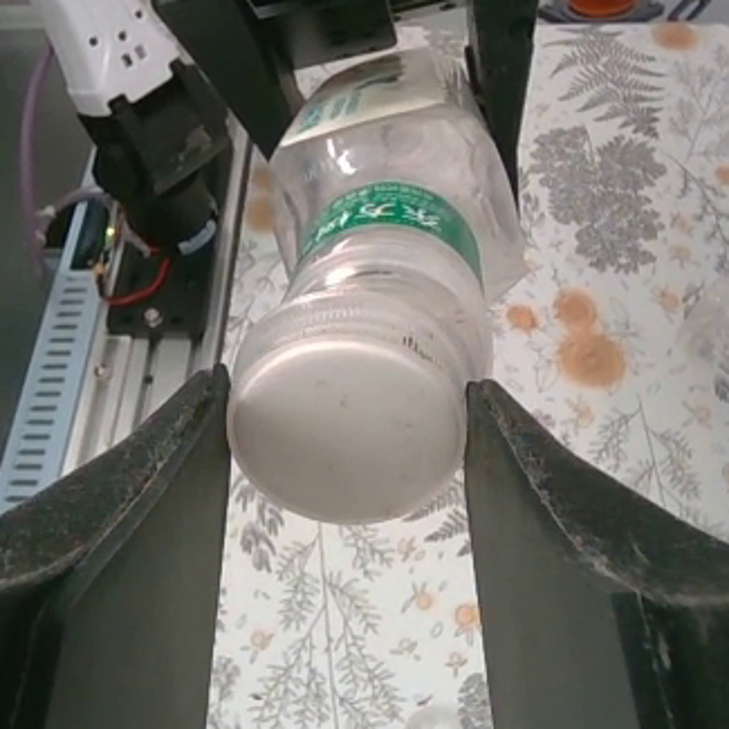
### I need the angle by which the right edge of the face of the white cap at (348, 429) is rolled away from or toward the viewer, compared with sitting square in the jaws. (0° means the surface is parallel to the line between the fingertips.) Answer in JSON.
{"direction": "toward", "degrees": 2}

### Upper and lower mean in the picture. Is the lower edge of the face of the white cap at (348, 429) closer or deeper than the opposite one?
Deeper.

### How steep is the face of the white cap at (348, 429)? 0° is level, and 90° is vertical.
63°.

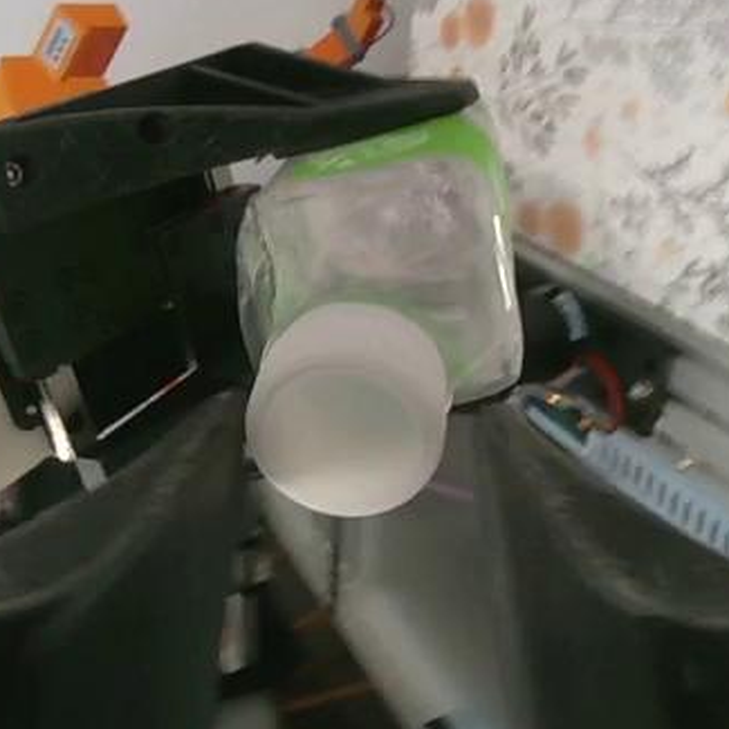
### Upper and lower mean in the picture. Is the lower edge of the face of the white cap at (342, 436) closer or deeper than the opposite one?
Deeper.

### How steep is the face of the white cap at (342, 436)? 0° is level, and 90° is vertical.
59°.

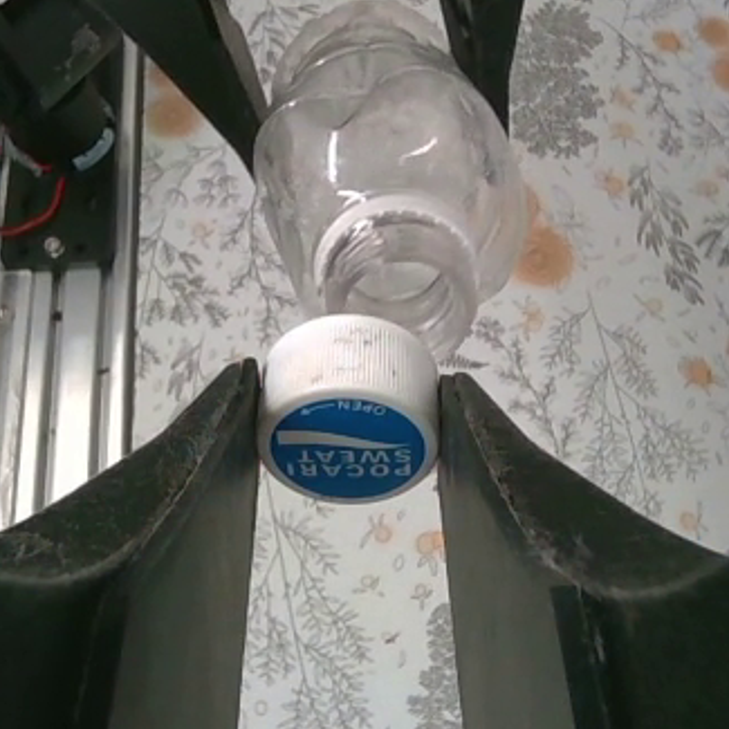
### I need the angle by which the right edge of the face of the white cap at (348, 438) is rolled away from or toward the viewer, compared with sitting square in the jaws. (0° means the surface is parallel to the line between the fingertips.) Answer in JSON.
{"direction": "toward", "degrees": 1}

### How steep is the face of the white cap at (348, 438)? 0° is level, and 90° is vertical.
62°.

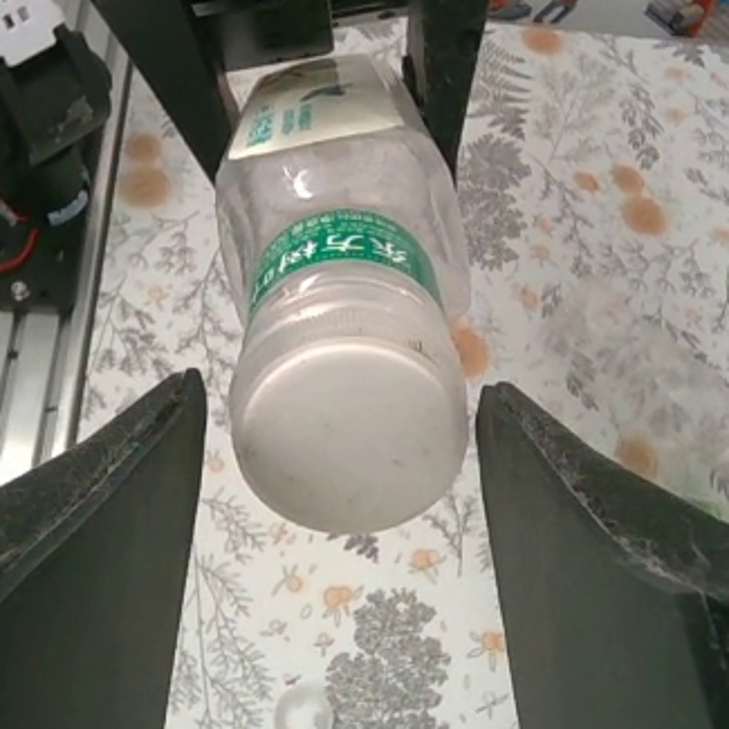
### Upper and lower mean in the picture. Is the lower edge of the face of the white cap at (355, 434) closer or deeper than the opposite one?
Deeper.

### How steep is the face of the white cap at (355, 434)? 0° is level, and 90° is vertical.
59°.

